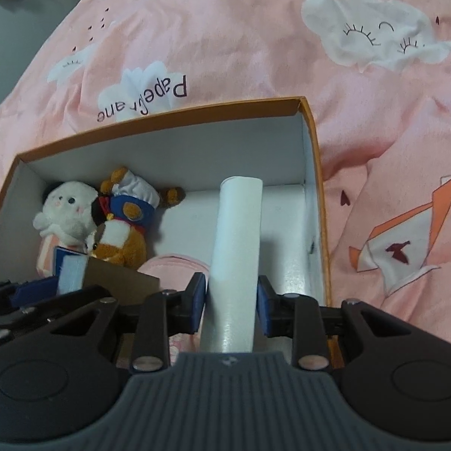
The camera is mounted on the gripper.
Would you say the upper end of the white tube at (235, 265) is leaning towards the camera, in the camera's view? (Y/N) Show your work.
Ends: upper (243, 176); lower (226, 353)
Axis, lower to upper (right, down, forward): x=0.11, y=-0.87, z=0.47
Result: N
